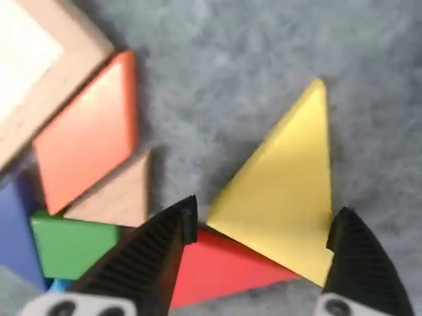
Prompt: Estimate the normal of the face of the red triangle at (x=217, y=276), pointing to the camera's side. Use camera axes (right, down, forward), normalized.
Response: (-0.09, 0.50, -0.86)

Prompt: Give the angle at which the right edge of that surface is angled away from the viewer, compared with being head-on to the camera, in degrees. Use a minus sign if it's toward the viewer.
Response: -6

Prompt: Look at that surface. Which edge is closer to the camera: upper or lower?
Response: Upper

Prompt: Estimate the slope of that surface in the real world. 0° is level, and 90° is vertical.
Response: 3°

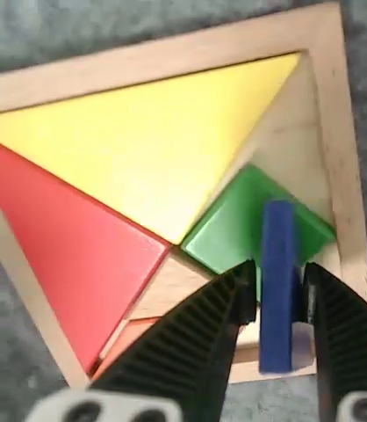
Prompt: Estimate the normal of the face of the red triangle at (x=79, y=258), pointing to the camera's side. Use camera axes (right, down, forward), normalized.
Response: (-0.31, 0.40, -0.86)

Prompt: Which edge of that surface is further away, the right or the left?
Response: Left

